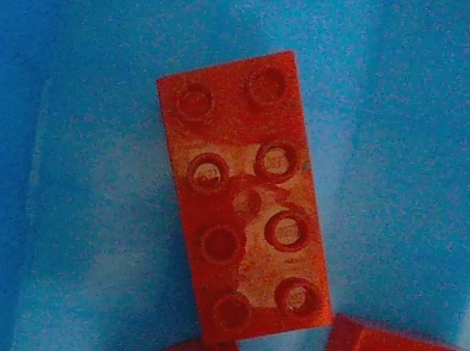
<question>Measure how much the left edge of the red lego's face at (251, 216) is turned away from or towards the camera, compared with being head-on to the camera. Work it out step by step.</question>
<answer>Normal (right, down, forward): (0.10, -0.11, -0.99)
Result: Towards the camera by 8°</answer>
